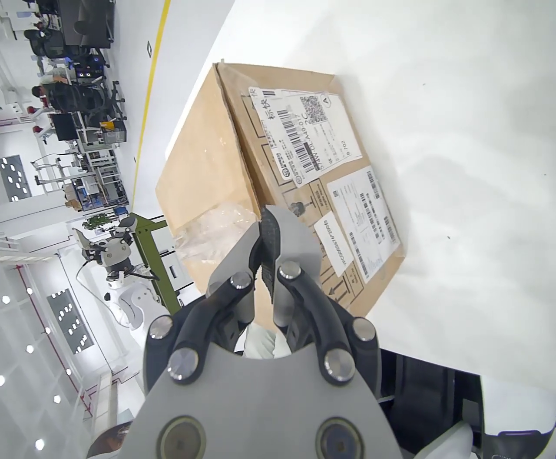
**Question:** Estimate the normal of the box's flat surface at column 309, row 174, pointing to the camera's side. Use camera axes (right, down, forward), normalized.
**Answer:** (0.59, -0.11, -0.80)

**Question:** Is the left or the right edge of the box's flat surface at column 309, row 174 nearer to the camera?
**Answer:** Left.

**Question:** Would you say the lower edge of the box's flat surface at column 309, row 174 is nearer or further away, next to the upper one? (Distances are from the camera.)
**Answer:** Nearer.

